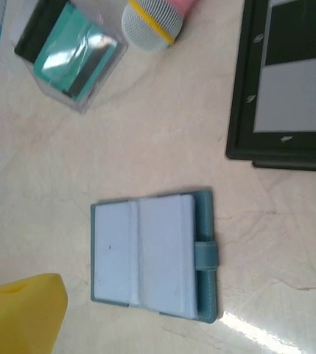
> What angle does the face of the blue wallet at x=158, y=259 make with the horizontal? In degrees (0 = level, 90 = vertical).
5°
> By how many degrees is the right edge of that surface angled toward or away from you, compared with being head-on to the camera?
49° toward me
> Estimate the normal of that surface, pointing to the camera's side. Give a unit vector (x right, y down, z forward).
[-0.75, -0.10, -0.65]
